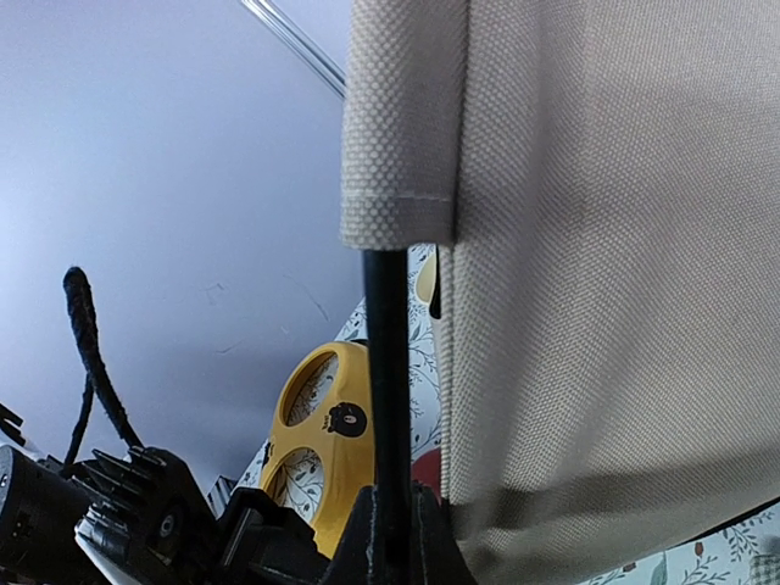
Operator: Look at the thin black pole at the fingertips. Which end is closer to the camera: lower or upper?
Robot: Upper.
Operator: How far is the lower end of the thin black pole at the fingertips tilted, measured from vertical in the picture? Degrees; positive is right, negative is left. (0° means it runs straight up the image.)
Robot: 2
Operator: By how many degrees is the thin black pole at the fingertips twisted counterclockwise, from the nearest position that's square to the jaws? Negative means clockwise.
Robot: 0
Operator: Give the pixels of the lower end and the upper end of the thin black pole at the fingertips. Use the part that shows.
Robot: <397, 583> and <387, 250>
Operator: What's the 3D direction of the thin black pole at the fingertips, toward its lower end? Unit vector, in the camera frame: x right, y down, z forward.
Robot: [0.03, 0.96, 0.27]
